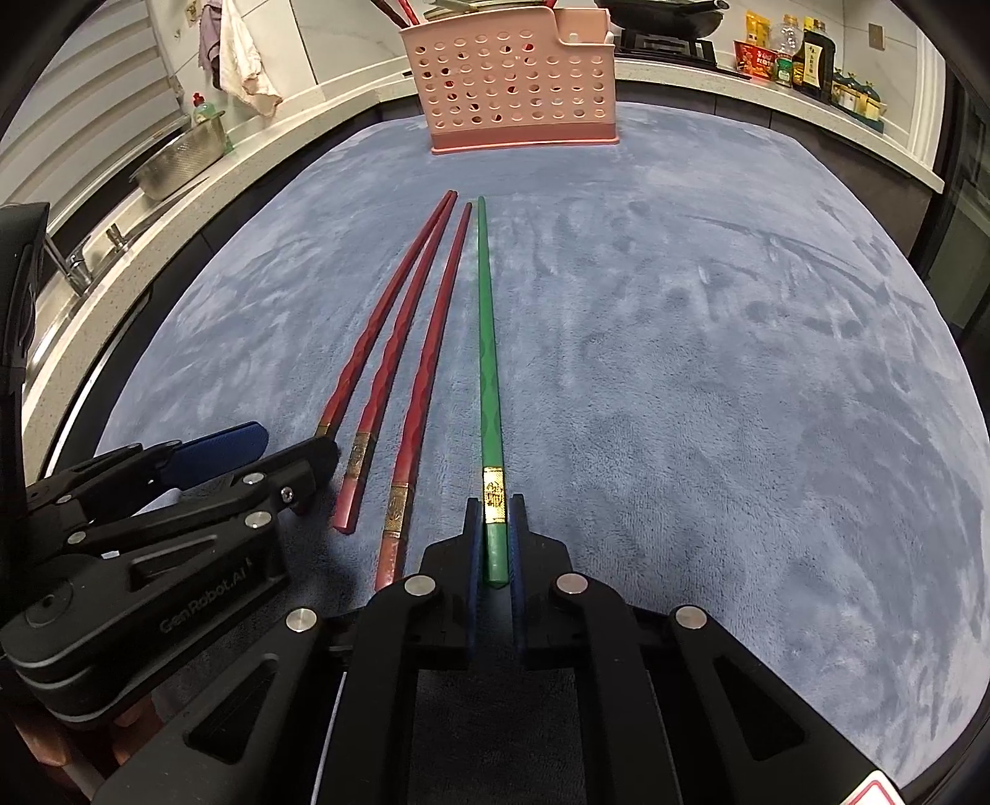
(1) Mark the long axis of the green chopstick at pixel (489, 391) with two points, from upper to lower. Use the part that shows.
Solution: (481, 197) and (498, 586)
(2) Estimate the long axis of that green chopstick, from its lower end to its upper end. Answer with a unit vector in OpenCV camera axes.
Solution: x=-0.04, y=-0.82, z=0.57
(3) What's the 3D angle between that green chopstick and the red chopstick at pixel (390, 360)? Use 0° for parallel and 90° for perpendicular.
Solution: 8°
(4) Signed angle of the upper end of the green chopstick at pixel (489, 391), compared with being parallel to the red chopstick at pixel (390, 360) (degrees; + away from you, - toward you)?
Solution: 1
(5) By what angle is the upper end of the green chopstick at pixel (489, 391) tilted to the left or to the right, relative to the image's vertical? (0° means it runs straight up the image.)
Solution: 3° left
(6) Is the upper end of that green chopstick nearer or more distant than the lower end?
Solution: more distant
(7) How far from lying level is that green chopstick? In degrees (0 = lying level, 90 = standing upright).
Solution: 1°
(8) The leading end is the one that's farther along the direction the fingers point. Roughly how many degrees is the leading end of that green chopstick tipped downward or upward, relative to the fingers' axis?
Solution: 43° up
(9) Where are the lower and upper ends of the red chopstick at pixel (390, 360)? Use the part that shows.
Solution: (342, 533) and (455, 193)
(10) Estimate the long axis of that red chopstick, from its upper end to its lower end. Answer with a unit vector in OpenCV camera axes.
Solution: x=-0.10, y=0.83, z=-0.55
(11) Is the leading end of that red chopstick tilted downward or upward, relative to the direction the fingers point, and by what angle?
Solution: 44° up
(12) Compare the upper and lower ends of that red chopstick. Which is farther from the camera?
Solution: upper
